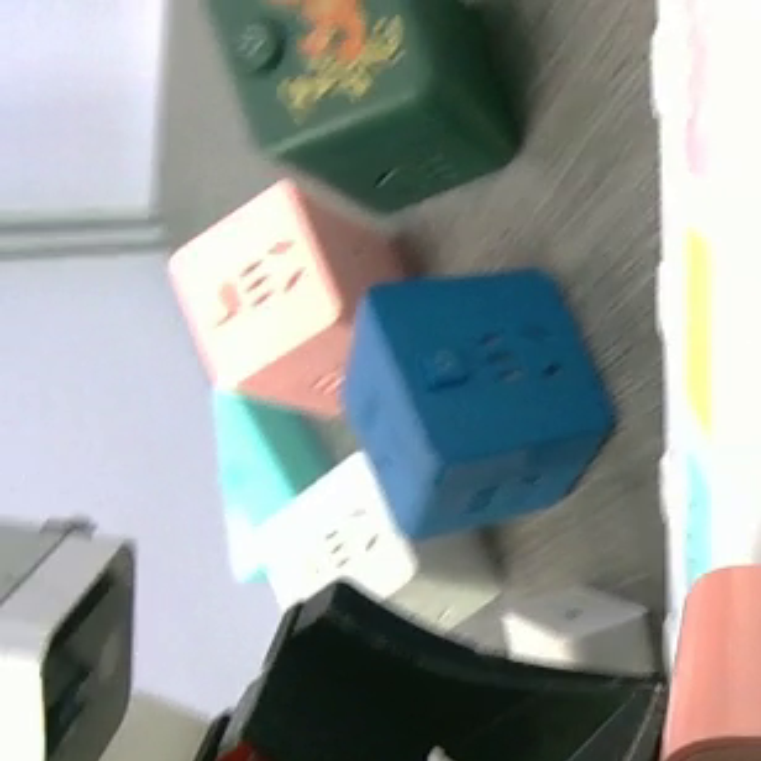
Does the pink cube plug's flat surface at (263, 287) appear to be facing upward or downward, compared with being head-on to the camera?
up

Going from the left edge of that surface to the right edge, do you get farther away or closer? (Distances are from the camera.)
closer

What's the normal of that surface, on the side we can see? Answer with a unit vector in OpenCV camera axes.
[-0.56, -0.16, -0.82]

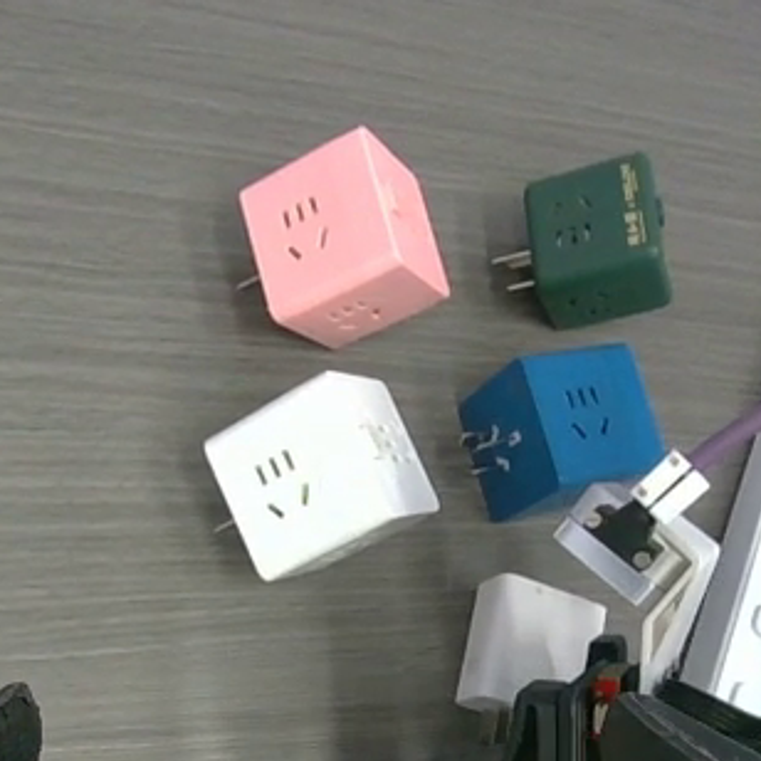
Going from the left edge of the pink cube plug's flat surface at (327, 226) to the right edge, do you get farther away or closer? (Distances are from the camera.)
closer

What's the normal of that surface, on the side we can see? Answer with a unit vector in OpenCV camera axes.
[-0.36, -0.19, -0.91]

